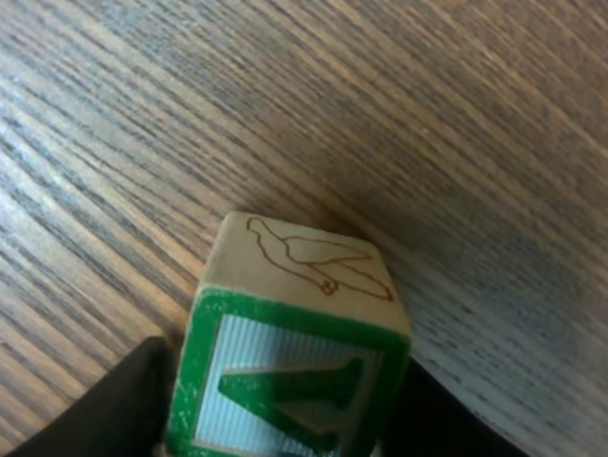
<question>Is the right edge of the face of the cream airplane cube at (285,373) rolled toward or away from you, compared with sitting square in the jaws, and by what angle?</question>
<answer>3 deg toward</answer>
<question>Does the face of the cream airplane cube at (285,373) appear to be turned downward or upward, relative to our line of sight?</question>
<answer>down</answer>
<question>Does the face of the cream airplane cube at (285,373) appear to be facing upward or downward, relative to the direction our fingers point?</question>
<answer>up</answer>
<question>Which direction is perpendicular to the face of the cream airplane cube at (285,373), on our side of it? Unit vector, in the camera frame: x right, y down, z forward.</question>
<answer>x=0.02, y=0.25, z=-0.97</answer>
